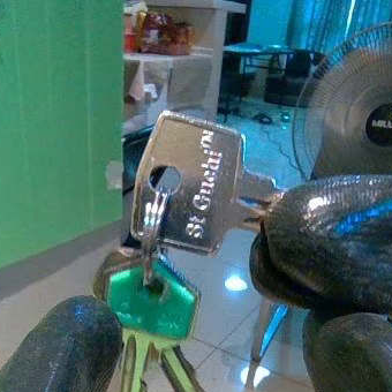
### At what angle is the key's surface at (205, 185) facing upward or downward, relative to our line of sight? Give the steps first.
Normal (right, down, forward): [-0.07, -0.32, -0.94]
Result: Up by 20°

